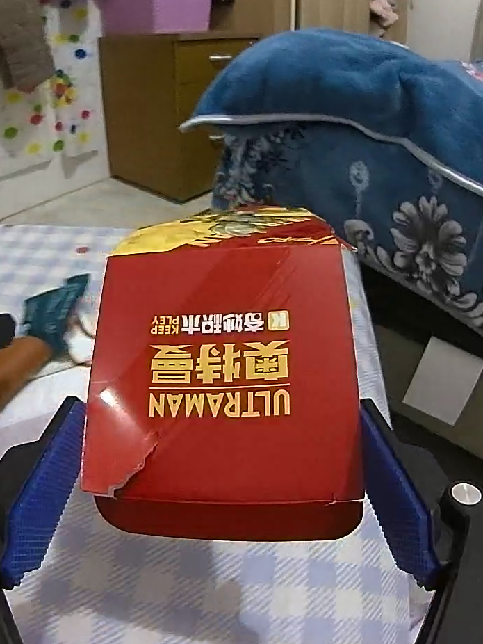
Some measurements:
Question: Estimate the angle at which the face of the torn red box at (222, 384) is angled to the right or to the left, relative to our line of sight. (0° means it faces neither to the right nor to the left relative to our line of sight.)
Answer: 8° left

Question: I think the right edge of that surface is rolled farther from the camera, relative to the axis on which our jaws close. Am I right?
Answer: no

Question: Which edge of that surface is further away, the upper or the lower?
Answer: upper

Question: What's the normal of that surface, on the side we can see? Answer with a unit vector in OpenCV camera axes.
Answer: (-0.09, -0.42, -0.90)

